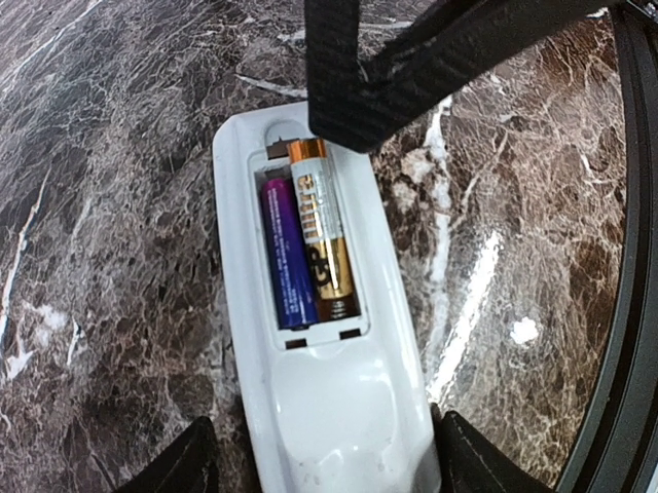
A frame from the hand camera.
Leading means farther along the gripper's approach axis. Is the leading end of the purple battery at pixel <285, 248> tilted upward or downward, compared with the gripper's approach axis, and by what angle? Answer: 49° up
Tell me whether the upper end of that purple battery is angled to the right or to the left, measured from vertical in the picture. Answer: left
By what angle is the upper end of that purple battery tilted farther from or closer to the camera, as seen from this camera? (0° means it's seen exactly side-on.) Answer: 19° farther
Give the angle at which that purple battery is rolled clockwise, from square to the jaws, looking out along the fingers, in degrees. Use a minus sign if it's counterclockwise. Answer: -12
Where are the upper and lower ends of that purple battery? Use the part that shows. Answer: <274, 168> and <298, 328>
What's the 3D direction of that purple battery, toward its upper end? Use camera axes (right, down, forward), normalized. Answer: (-0.18, -0.94, 0.30)
